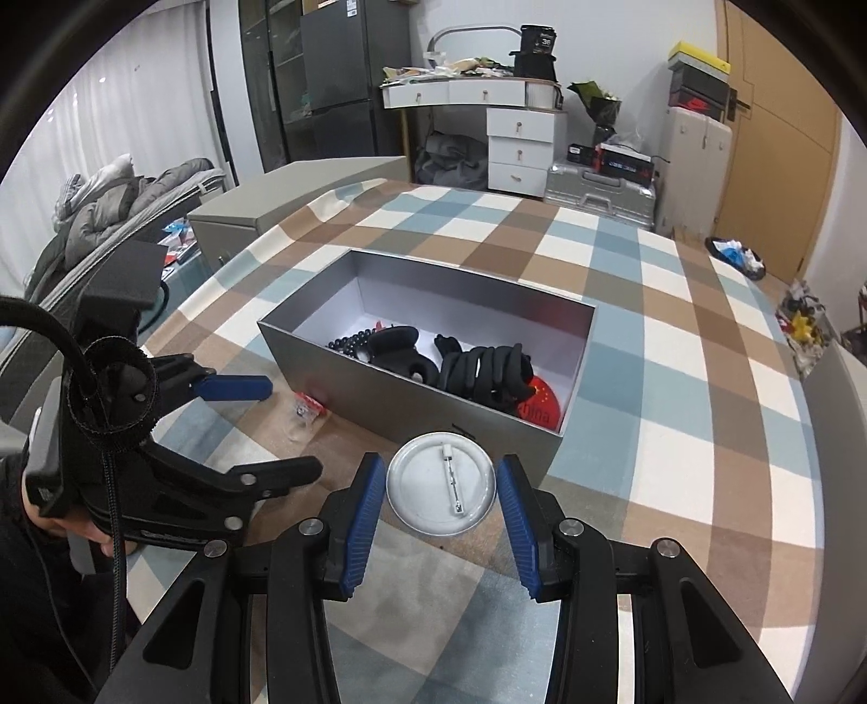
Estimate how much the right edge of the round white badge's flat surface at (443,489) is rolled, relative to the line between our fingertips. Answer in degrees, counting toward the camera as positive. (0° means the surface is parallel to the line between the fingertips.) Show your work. Normal (right, down, forward): [0.03, -0.55, -0.83]
Line between the fingertips: [1.00, 0.00, -0.03]
Result: -3
